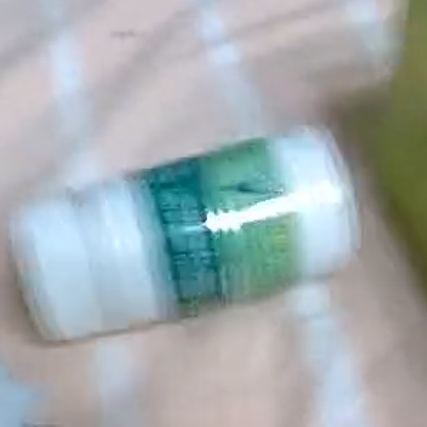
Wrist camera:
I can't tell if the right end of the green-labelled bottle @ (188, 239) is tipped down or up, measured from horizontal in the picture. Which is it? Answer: up
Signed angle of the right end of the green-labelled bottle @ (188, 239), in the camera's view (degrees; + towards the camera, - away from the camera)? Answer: -1
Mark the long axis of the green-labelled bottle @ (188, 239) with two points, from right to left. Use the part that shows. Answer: (353, 189) and (19, 286)
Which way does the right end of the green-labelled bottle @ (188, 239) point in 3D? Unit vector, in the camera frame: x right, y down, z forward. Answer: (0.96, -0.28, 0.05)
